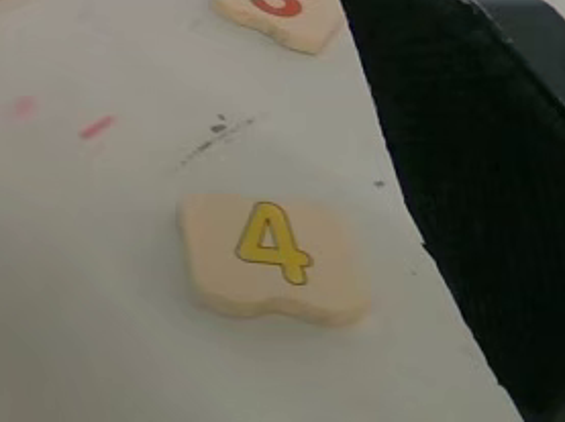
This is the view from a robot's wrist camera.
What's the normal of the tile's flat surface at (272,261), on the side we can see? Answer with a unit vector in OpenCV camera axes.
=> (0.29, -0.67, -0.69)
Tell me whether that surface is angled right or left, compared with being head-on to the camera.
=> Right
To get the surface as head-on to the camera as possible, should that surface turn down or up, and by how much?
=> Turn it down by 41 degrees
